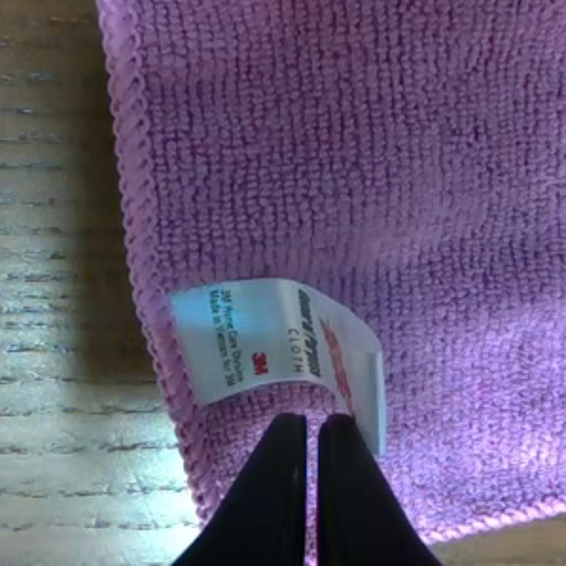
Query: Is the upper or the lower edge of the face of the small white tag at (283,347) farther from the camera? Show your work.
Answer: Normal (right, down, forward): x=0.10, y=0.23, z=-0.97
Result: lower
